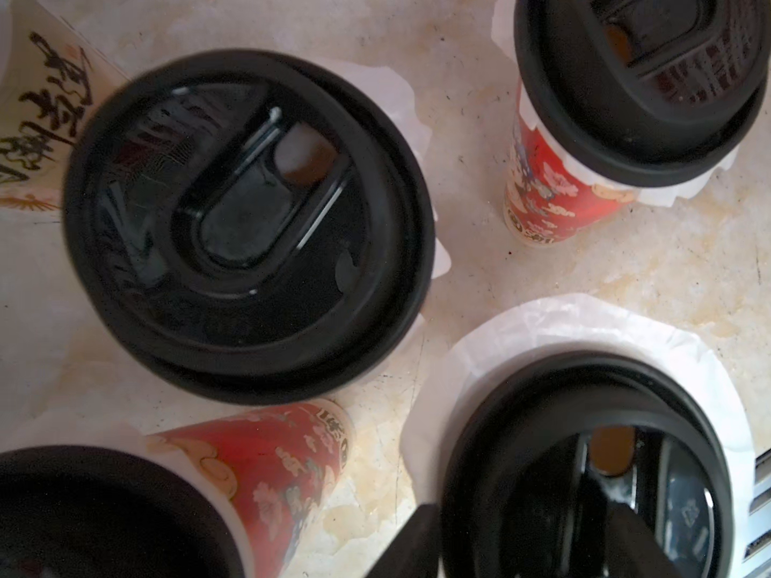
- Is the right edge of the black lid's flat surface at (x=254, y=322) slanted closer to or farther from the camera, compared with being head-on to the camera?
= closer to the camera
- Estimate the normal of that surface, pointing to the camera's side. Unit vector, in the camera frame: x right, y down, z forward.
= x=-0.18, y=-0.08, z=-0.98
